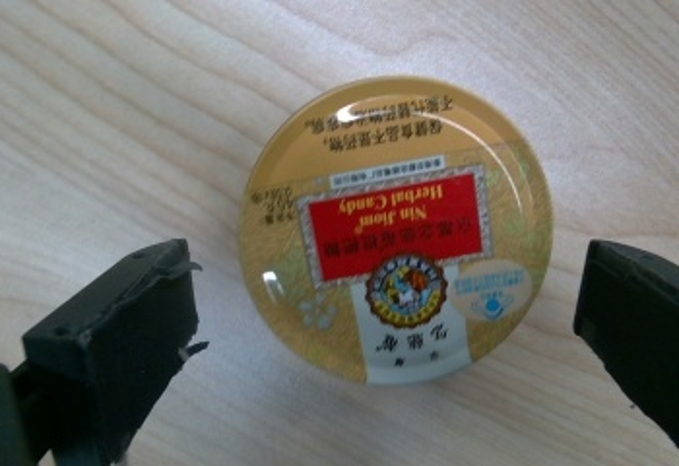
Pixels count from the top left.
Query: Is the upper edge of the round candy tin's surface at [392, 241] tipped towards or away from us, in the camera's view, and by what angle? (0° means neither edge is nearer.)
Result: towards us by 13 degrees
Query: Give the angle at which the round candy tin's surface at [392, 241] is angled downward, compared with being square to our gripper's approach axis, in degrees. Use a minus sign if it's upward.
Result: -6
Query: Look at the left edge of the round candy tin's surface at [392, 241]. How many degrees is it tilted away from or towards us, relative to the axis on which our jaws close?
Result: towards us by 2 degrees
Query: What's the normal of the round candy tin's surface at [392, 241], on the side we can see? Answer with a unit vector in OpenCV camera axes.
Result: [0.02, 0.21, -0.98]
